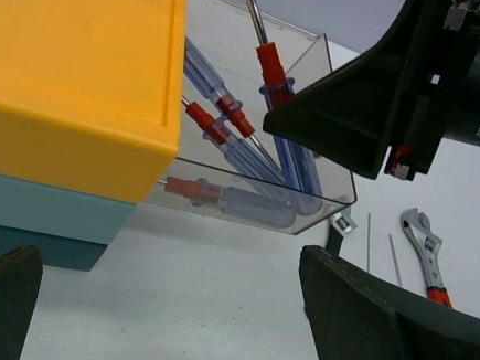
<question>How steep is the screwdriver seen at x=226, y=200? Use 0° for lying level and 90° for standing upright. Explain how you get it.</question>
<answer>Ends: right x=295, y=219; left x=158, y=180
Axis, left to right (right, down, forward): [0.89, 0.27, 0.37]
Up: [0.49, -0.46, -0.74]
Result: 2°</answer>
